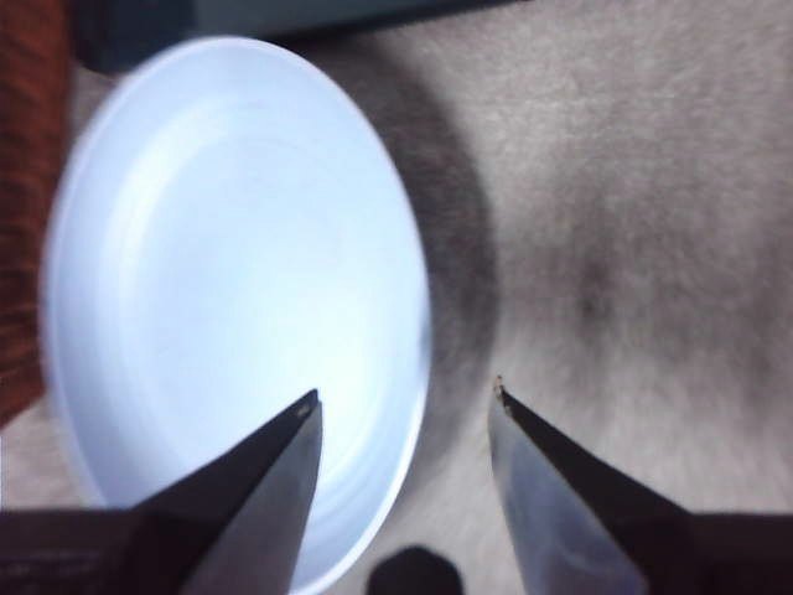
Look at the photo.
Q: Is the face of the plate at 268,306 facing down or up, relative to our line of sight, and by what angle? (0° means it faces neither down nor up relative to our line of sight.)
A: down by 3 degrees
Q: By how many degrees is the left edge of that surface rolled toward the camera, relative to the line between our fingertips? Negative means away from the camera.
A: -32
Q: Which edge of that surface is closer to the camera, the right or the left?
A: right
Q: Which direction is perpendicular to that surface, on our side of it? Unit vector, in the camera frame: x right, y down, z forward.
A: (-0.53, 0.03, -0.85)
